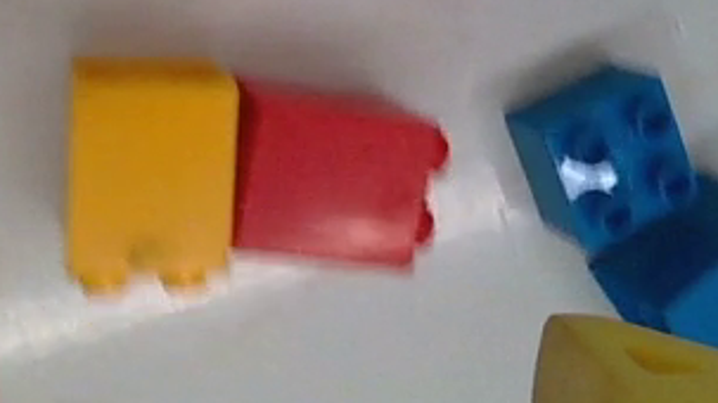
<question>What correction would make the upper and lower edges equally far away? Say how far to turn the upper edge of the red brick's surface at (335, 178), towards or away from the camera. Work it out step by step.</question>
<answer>Normal (right, down, forward): [0.32, 0.27, -0.91]
Result: Turn it 15° away from the camera</answer>
